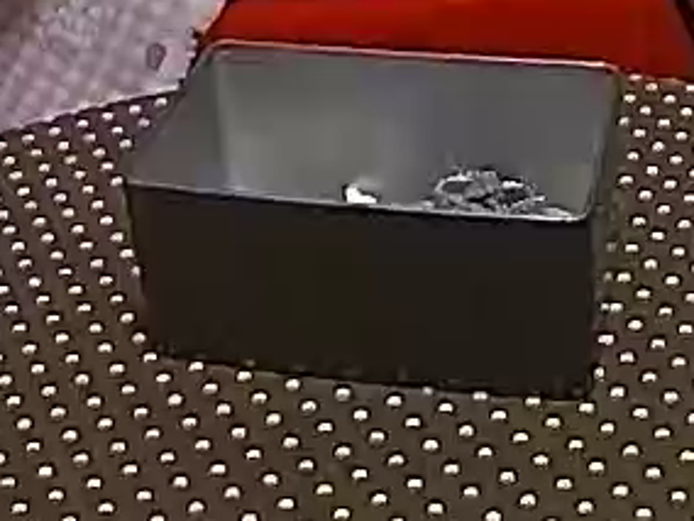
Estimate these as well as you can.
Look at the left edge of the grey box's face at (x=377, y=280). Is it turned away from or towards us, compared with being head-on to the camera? away from us
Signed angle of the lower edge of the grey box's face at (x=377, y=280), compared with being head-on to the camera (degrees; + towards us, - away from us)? -38
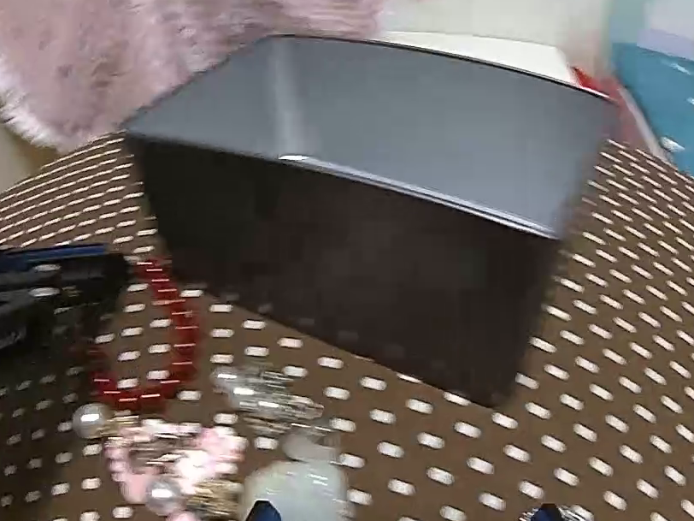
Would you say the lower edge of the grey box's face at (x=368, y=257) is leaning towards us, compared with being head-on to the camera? no
